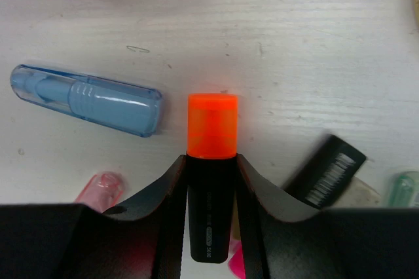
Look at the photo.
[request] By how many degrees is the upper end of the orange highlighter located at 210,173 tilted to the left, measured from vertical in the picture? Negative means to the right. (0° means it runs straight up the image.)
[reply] 0
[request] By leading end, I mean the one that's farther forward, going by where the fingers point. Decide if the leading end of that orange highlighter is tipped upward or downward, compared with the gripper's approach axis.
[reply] up
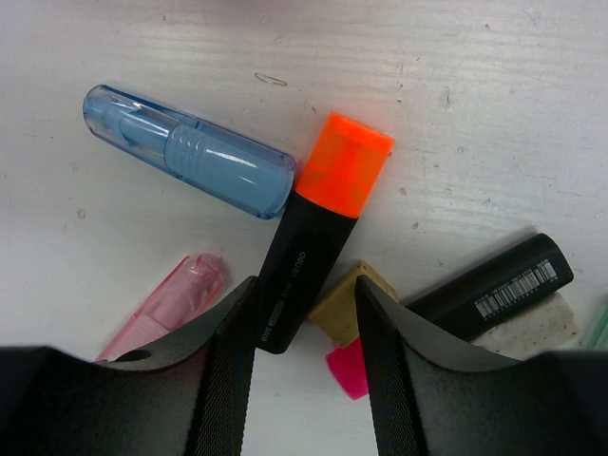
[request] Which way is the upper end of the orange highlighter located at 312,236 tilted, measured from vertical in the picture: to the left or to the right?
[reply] right
